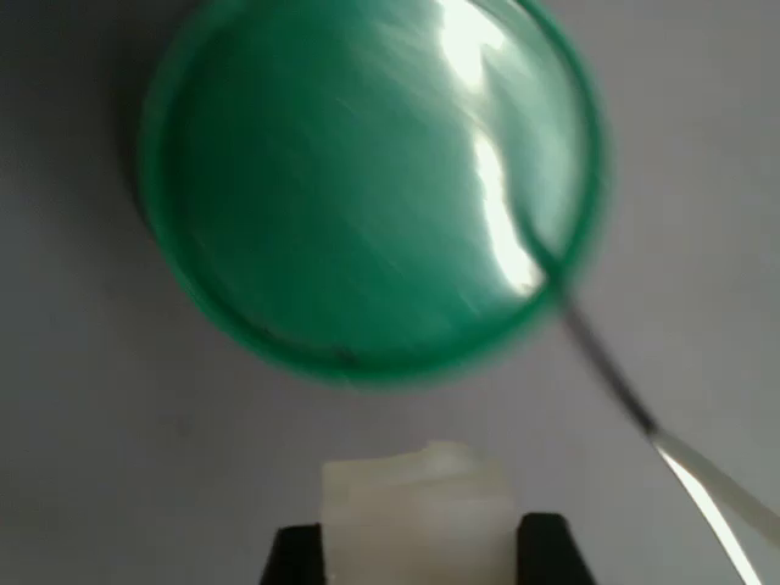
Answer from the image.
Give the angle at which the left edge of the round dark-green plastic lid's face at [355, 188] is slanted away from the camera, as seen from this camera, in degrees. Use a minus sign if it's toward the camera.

0

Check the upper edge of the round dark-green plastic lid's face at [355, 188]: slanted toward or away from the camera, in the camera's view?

toward

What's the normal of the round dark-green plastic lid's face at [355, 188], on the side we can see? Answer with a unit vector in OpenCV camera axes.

[0.04, 0.46, -0.89]

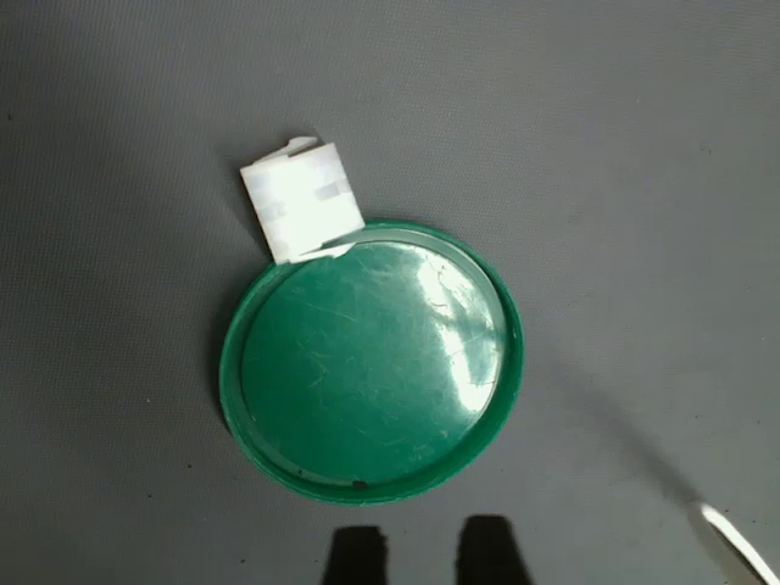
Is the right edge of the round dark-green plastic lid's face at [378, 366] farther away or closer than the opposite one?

farther away

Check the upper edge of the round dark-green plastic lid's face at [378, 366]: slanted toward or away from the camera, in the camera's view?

toward

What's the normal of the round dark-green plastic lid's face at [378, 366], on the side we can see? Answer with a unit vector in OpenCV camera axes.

[0.18, 0.27, -0.94]

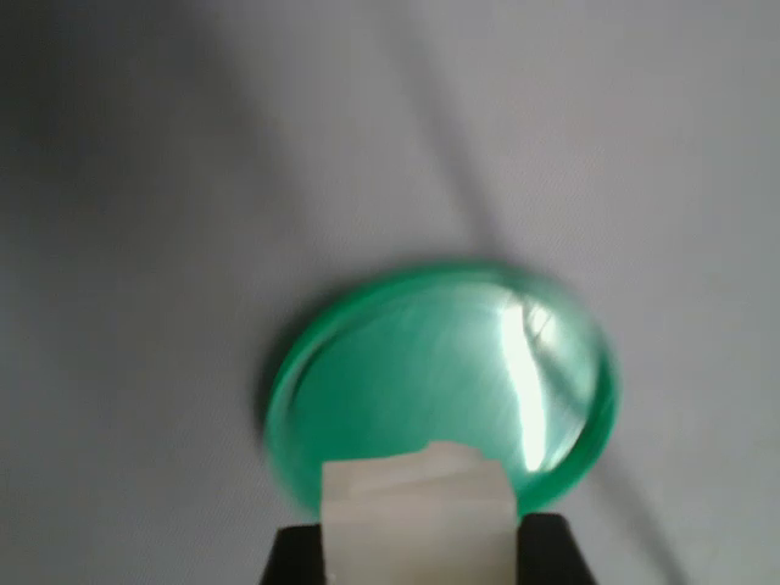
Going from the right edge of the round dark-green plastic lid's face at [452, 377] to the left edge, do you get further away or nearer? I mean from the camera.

nearer

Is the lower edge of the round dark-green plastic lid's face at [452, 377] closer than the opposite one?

no

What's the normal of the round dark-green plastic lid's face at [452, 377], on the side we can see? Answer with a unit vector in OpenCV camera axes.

[0.14, 0.47, -0.87]

